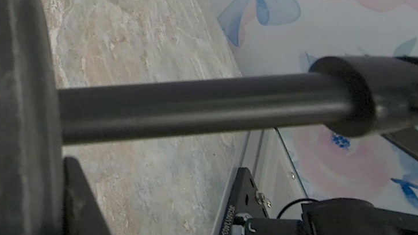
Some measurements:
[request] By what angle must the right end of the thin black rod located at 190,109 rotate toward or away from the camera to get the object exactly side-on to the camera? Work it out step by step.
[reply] Ends: right 351,94; left 60,121
Axis, left to right (right, down, forward): x=0.85, y=-0.15, z=0.51
Result: Turn it 32° toward the camera
